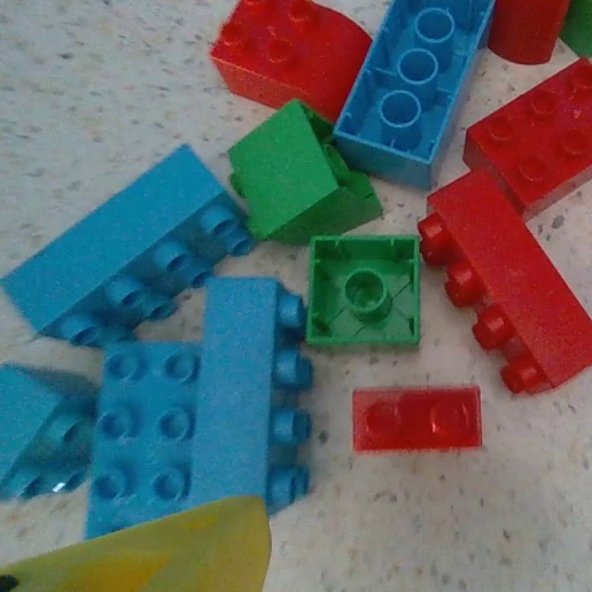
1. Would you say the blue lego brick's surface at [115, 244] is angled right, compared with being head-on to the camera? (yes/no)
no
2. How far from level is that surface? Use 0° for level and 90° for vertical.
0°
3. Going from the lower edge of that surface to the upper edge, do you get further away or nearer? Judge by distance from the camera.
further away
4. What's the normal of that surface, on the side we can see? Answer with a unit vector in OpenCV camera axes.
[-0.23, -0.25, -0.94]
